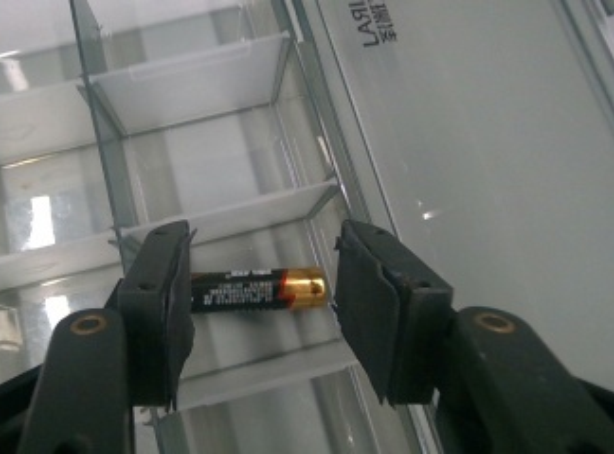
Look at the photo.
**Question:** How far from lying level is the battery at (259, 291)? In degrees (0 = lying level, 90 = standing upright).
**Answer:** 1 degree

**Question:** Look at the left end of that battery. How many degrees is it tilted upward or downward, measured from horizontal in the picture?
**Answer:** down by 1 degree

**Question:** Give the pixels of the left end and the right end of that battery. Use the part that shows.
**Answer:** (191, 292) and (328, 289)

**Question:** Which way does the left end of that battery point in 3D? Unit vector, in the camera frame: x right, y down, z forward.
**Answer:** x=-0.98, y=0.02, z=-0.21

